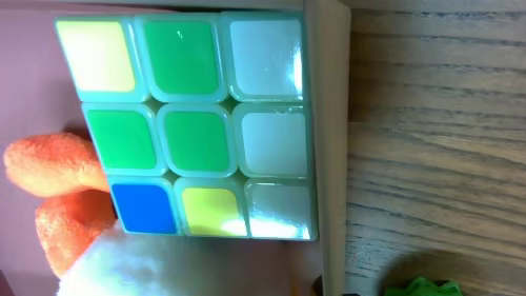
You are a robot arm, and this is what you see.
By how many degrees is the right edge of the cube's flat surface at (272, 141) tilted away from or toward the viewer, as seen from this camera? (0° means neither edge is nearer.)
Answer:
12° toward
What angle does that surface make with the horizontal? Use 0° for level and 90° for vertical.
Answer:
4°
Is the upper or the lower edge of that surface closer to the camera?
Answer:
Upper
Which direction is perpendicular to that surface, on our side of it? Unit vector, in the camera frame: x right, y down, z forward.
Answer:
(-0.22, 0.33, -0.92)
